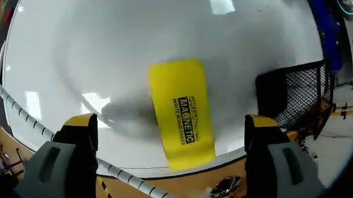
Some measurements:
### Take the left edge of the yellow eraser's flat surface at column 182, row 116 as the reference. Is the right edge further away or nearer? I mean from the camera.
Further away

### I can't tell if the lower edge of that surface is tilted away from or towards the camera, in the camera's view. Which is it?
Away

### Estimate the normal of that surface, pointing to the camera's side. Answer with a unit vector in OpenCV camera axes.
[0.12, 0.11, -0.99]

